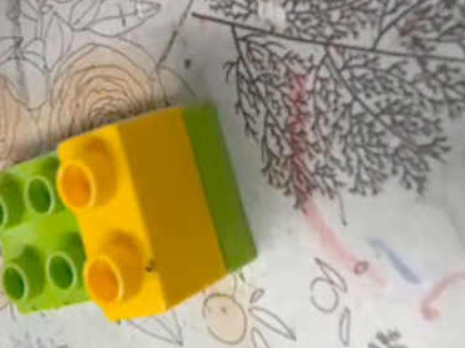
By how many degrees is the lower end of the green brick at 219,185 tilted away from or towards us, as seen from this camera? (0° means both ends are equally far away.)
4 degrees away
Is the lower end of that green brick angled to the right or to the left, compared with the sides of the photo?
right
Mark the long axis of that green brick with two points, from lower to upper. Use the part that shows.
243,268 and 196,103
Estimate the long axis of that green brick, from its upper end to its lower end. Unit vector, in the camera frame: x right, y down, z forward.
(0.29, 0.95, 0.06)
